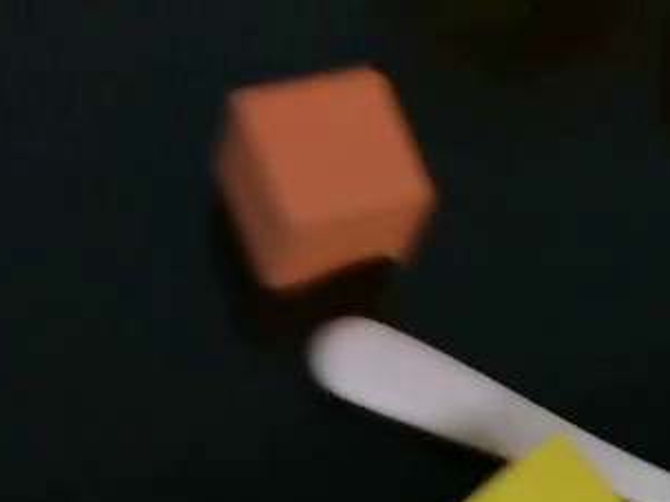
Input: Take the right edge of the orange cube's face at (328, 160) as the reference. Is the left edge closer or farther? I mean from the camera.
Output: closer
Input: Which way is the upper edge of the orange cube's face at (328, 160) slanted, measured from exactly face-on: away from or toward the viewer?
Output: away
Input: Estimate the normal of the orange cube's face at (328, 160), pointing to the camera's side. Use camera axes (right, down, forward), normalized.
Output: x=0.17, y=-0.46, z=-0.87
